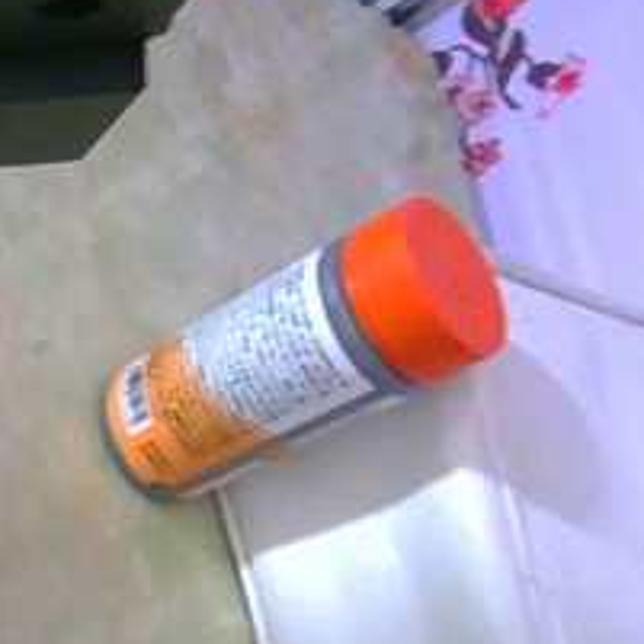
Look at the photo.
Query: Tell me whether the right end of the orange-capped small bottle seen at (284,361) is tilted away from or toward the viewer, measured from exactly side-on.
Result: toward
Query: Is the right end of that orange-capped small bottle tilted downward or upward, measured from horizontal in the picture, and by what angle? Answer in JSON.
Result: {"direction": "up", "degrees": 28}
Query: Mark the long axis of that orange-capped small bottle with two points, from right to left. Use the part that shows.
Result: (483,254) and (112,454)
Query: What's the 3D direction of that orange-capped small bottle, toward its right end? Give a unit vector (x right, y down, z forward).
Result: [0.80, -0.45, -0.40]
